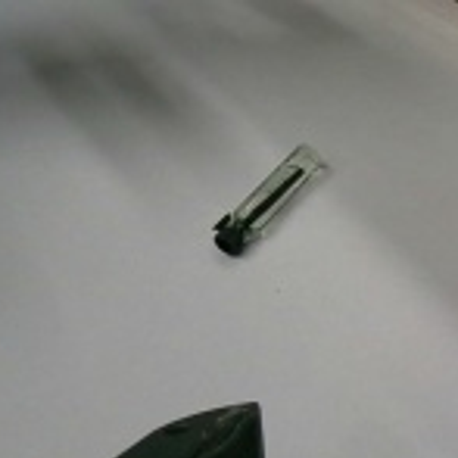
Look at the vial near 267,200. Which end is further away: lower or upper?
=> Upper
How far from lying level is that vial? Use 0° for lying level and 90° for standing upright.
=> 0°
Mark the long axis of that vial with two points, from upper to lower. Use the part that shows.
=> 313,151 and 222,250
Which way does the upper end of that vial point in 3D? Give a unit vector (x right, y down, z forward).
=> [0.57, -0.64, 0.52]
